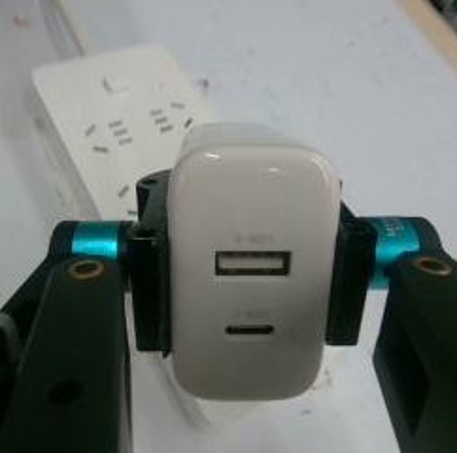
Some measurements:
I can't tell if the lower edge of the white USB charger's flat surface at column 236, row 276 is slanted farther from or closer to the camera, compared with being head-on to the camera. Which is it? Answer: farther
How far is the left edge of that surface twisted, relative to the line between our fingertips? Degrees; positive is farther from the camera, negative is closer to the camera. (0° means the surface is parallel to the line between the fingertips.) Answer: 1
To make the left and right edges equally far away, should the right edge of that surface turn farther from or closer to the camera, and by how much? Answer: turn it 5° closer to the camera
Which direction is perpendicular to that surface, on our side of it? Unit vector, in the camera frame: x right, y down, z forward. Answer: [0.05, 0.30, -0.95]
